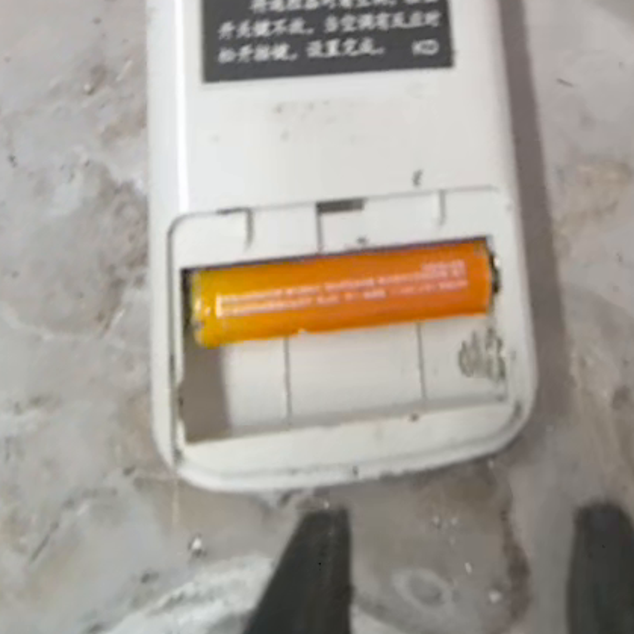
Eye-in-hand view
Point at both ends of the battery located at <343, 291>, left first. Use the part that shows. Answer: <187, 311> and <492, 272>
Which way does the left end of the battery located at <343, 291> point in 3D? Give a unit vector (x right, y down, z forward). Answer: x=-1.00, y=0.10, z=0.01
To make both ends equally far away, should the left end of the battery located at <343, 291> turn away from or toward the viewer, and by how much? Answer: Turn it away from the viewer by 1°.
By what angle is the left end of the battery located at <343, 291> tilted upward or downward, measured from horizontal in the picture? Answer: Down by 7°.
